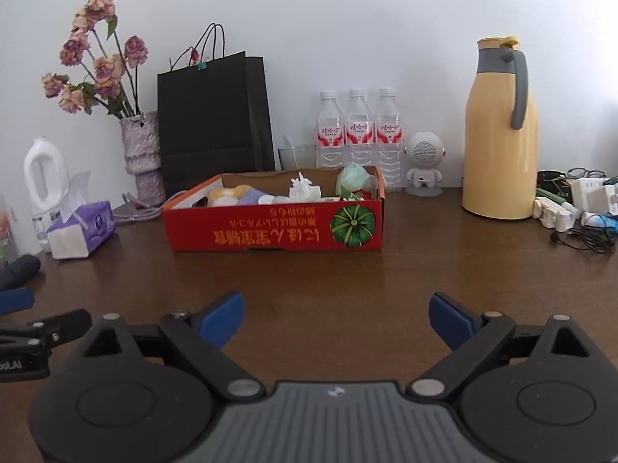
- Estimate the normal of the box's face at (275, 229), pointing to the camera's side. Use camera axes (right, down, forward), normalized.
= [-0.16, 0.43, -0.89]
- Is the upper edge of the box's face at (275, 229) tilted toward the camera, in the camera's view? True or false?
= True
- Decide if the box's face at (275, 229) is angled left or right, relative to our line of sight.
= Left
